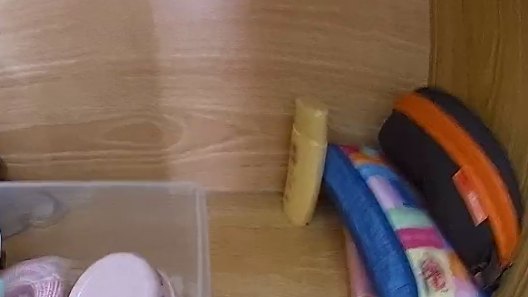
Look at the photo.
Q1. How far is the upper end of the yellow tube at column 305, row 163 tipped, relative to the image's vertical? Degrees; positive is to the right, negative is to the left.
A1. 8

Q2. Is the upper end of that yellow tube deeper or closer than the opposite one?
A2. Closer.

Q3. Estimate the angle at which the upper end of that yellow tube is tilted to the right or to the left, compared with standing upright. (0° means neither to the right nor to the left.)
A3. 1° left.

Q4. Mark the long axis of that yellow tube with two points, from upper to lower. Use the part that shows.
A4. column 311, row 100 and column 294, row 225

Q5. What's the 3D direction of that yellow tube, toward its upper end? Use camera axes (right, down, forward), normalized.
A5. [0.10, -0.90, -0.42]

